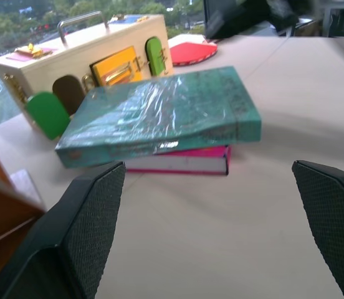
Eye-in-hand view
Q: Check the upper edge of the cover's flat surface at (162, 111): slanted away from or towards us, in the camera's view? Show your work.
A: Normal (right, down, forward): (-0.17, -0.76, -0.62)
Result: Away
